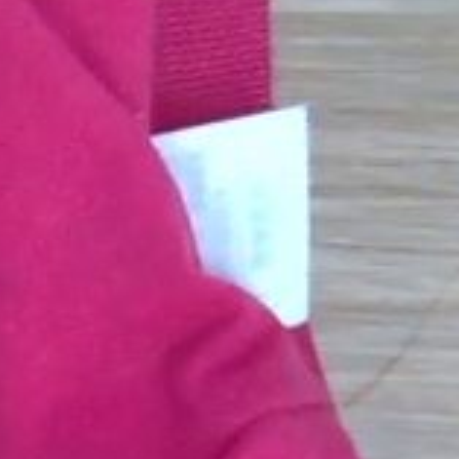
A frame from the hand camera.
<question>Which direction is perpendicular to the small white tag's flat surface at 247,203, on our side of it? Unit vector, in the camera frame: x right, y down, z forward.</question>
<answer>[0.33, -0.08, -0.94]</answer>
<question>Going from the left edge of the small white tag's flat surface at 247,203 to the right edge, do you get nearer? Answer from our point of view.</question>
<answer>nope</answer>
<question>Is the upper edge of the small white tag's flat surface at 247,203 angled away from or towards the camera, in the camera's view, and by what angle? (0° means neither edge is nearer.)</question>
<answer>6° away</answer>
